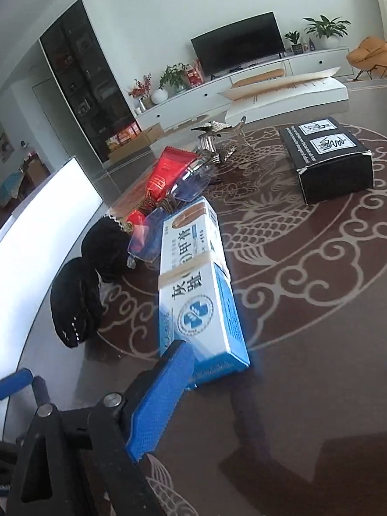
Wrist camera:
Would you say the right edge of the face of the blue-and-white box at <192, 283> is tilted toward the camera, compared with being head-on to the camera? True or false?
true
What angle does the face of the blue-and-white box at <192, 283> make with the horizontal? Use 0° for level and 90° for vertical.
2°
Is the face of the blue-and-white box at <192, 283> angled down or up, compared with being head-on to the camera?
up
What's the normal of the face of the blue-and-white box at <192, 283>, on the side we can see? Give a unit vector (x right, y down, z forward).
[-0.52, -0.62, -0.58]
